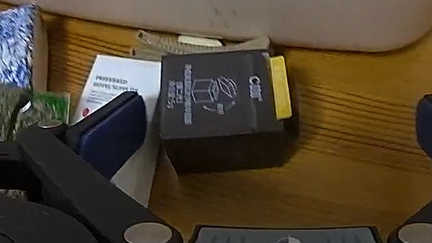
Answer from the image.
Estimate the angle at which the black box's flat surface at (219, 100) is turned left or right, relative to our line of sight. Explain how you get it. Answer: Normal (right, down, forward): (-0.11, -0.43, -0.90)
Result: 6 deg left
